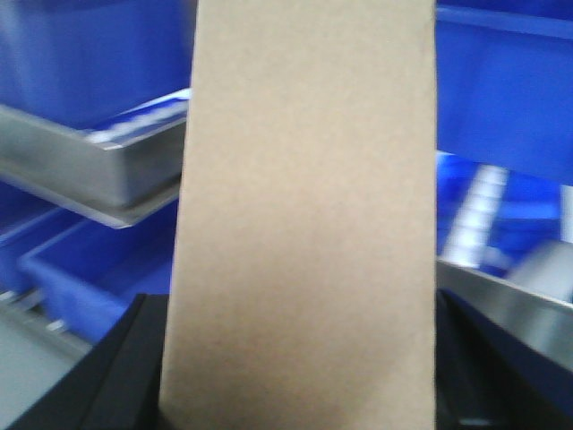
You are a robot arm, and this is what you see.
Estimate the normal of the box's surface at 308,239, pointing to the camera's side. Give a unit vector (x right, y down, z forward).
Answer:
[0.03, -0.05, -1.00]
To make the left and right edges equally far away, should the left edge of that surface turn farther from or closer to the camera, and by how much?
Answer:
Turn it 5° farther from the camera
